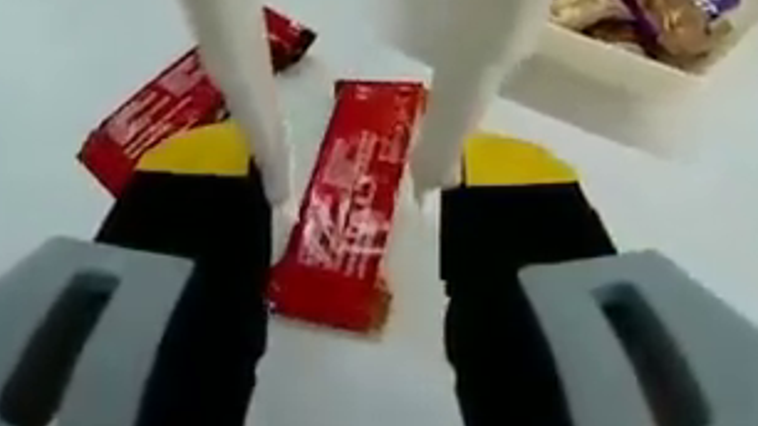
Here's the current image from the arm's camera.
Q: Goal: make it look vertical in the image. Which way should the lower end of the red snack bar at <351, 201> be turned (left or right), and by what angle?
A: turn it 15 degrees right
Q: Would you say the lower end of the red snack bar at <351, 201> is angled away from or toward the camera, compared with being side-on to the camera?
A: toward the camera
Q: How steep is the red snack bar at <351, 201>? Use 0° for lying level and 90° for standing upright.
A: 2 degrees
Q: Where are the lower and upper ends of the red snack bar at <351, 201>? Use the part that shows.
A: <316, 324> and <382, 75>
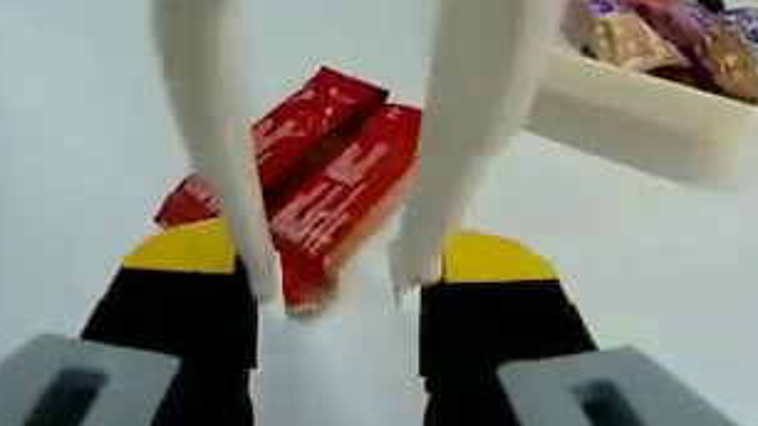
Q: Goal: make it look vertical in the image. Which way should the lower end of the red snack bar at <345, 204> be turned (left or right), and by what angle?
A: turn it 35 degrees right
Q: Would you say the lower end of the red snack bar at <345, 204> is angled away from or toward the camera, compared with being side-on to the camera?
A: toward the camera
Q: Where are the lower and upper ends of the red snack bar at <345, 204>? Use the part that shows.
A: <275, 299> and <411, 105>
